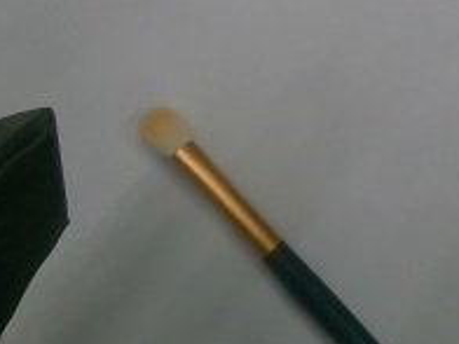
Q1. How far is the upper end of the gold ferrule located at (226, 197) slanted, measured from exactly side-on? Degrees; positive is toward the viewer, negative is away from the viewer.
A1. 3

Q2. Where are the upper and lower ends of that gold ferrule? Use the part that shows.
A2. (181, 147) and (273, 248)

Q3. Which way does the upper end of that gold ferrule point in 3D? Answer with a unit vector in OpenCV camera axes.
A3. x=-0.67, y=-0.74, z=-0.02

